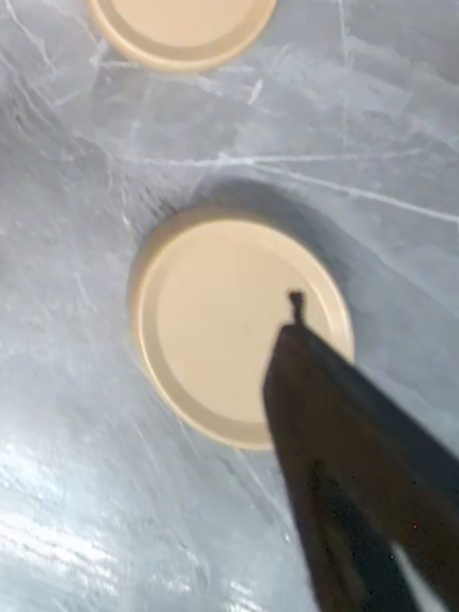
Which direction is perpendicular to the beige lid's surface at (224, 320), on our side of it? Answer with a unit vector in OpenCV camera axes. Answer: x=0.16, y=0.25, z=-0.96
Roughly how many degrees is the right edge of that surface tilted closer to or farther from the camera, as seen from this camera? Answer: farther by 9 deg
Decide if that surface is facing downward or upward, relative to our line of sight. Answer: down
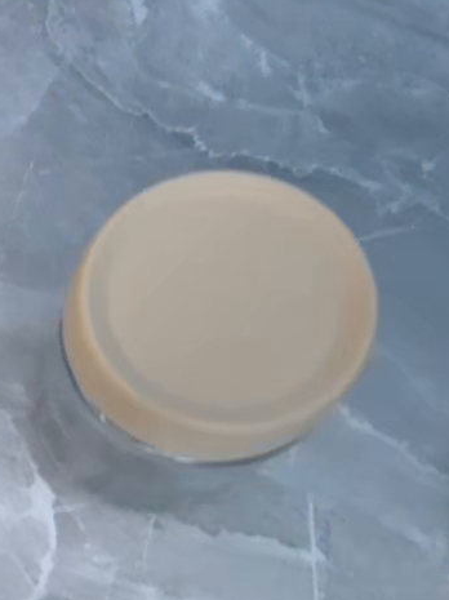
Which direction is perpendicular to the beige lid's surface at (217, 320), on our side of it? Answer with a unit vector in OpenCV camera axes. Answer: x=0.25, y=-0.38, z=-0.89
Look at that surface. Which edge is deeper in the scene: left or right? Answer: right
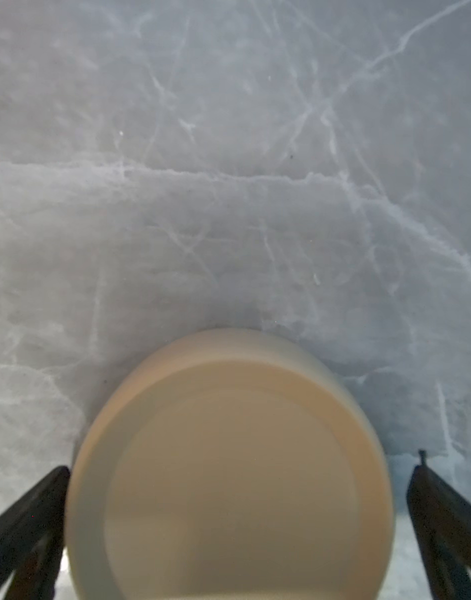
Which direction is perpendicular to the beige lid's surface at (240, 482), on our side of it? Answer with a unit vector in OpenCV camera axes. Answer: x=0.04, y=0.08, z=-1.00
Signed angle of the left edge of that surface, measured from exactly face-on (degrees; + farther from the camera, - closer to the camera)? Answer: -4
